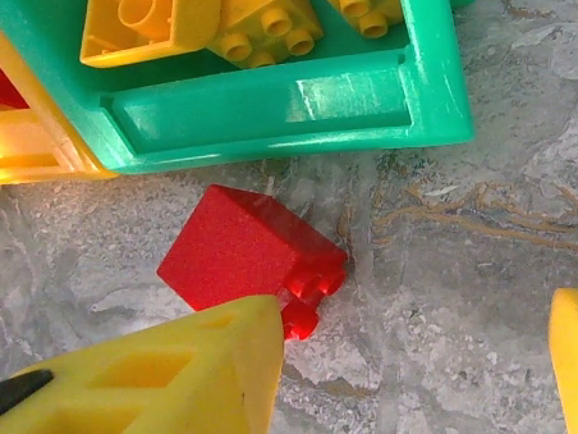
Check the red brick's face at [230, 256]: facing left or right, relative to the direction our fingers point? Left
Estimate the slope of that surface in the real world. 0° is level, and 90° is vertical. 4°
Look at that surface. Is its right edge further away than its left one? No
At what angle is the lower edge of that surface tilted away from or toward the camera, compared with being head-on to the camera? 3° toward the camera
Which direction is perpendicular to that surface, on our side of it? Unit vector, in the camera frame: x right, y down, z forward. (-0.46, -0.10, -0.88)
